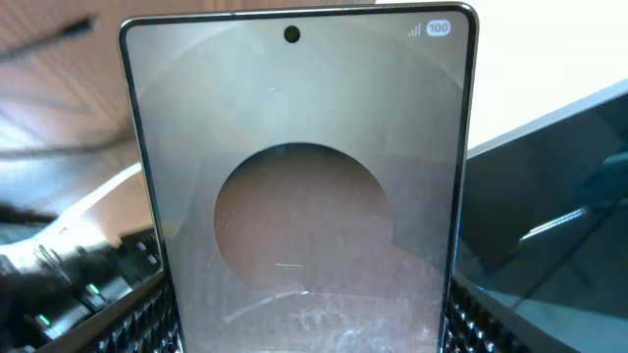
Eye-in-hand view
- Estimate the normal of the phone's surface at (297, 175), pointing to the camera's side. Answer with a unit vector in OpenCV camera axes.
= [-0.03, 0.29, -0.96]
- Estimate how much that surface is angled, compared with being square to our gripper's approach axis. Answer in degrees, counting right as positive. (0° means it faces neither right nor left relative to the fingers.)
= -1
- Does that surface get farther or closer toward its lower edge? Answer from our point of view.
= farther
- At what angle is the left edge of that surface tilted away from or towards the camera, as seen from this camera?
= away by 5 deg
